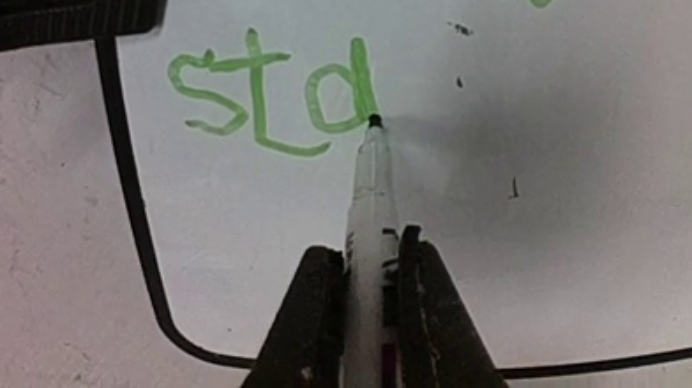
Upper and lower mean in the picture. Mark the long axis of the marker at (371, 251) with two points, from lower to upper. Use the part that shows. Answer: (368, 387) and (373, 115)
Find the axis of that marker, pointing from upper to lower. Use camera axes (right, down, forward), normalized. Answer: x=-0.05, y=0.49, z=-0.87
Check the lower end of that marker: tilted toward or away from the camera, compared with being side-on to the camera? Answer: toward
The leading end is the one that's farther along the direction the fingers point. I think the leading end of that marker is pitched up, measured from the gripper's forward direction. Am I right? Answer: no
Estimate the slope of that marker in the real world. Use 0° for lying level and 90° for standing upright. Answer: 40°
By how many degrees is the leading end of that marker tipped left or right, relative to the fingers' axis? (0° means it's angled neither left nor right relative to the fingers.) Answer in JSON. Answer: {"direction": "right", "degrees": 1}
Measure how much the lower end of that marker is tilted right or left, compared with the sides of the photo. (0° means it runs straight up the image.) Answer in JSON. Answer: {"direction": "left", "degrees": 1}
